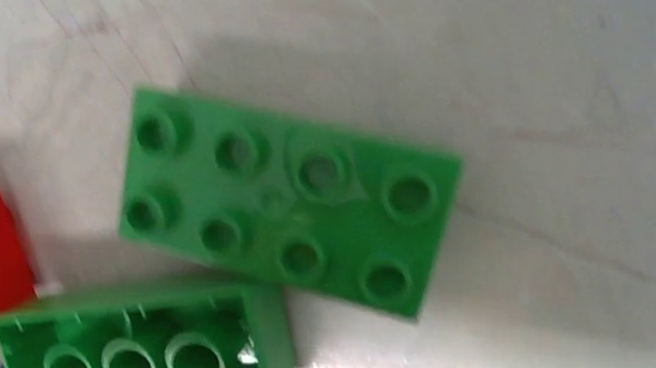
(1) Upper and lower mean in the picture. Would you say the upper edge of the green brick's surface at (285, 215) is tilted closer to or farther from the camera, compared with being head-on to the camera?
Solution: closer to the camera
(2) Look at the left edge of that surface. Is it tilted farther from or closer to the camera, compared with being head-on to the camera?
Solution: farther from the camera
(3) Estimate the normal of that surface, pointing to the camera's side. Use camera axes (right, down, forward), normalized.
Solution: (-0.18, 0.10, -0.98)
